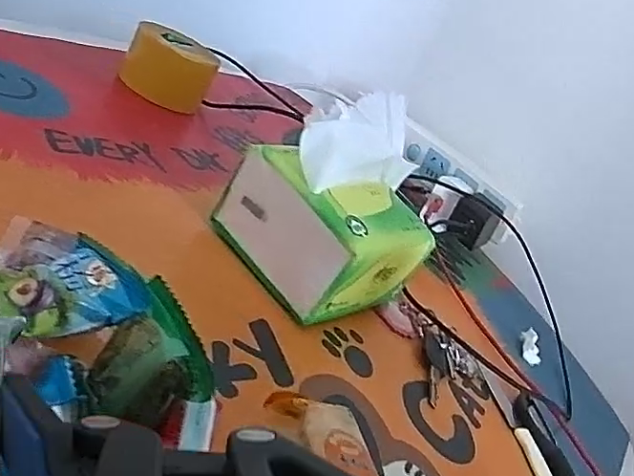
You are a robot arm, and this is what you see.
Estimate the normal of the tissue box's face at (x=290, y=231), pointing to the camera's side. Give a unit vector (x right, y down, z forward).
[-0.50, 0.05, -0.86]
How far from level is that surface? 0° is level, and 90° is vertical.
89°
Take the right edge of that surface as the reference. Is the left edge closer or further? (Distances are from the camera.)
further
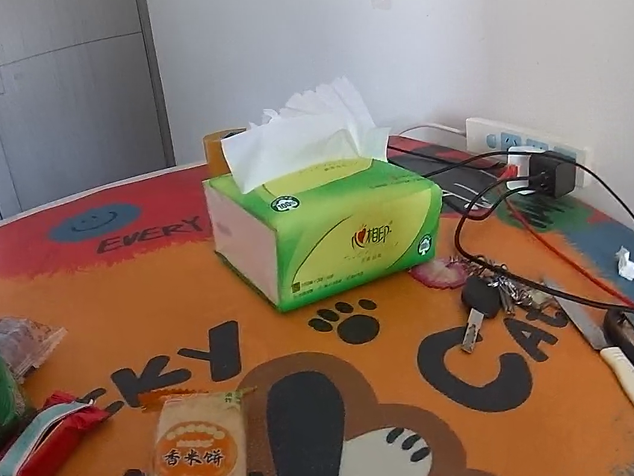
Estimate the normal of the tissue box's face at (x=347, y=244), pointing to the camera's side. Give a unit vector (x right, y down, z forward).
[0.57, 0.34, -0.75]
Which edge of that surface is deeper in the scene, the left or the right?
right
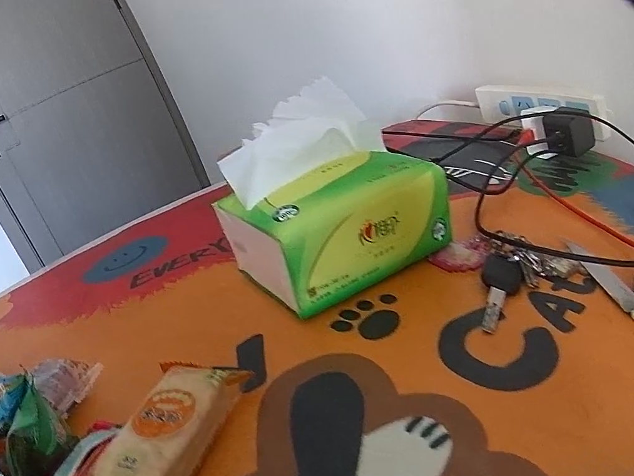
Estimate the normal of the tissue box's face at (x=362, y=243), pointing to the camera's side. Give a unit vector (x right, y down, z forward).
[0.53, 0.24, -0.82]
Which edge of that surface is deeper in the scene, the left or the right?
right
